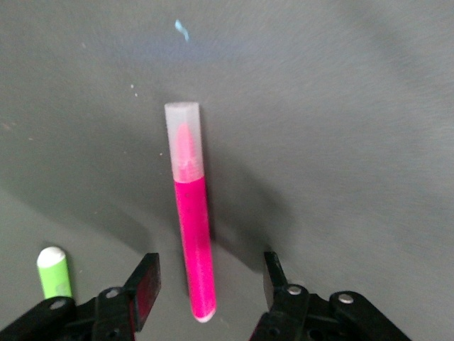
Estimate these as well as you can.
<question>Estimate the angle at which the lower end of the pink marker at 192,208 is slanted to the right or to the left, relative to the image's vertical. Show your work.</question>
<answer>Ends: lower 204,322; upper 181,102
Result: To the right by 6 deg</answer>
